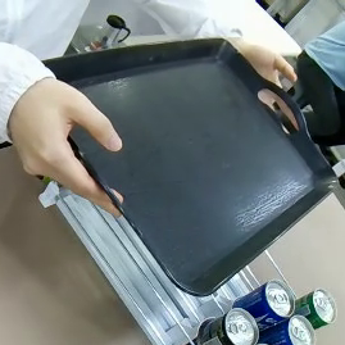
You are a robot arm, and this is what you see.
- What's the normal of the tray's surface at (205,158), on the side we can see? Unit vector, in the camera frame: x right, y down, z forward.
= x=0.52, y=-0.54, z=-0.67
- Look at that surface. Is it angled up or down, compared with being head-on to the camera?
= up
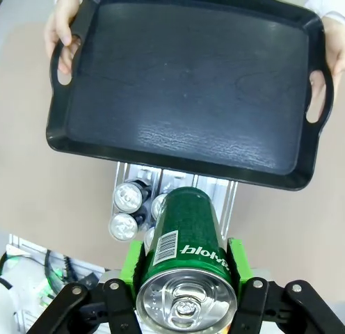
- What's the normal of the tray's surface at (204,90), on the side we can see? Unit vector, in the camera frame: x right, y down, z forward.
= x=-0.10, y=0.07, z=-0.99
